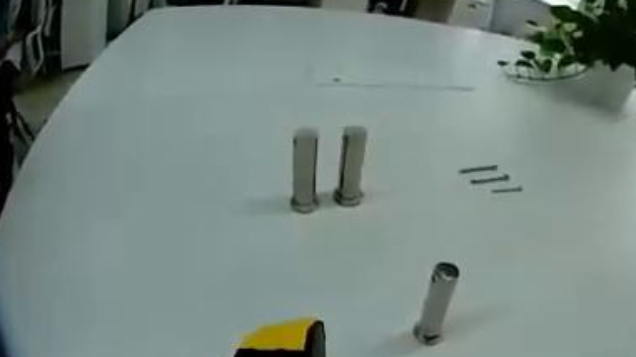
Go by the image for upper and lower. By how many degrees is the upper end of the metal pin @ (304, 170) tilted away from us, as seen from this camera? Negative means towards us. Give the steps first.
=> Ends: upper (306, 127); lower (304, 212)
Axis, lower to upper (right, down, forward): (0.04, -0.83, -0.56)
Result: -33
